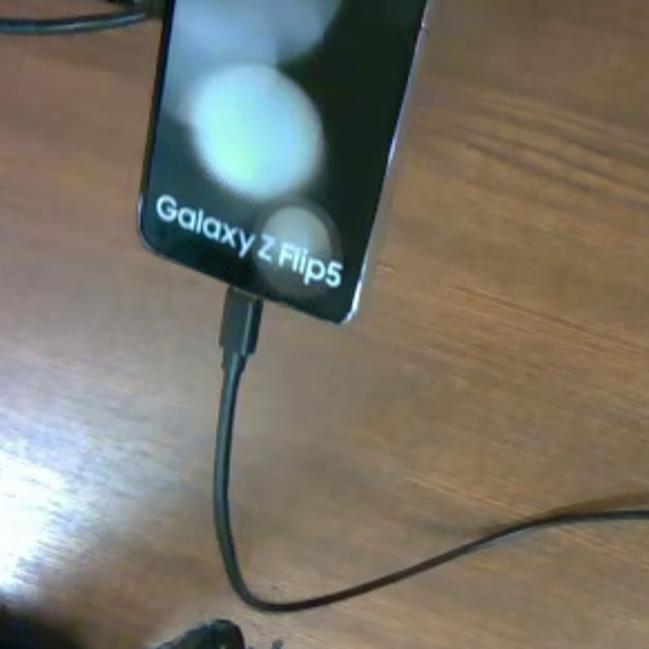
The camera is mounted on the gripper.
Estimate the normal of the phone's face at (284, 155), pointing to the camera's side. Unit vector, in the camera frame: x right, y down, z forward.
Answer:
x=-0.48, y=0.17, z=-0.86
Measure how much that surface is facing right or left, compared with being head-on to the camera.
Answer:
left by 31 degrees
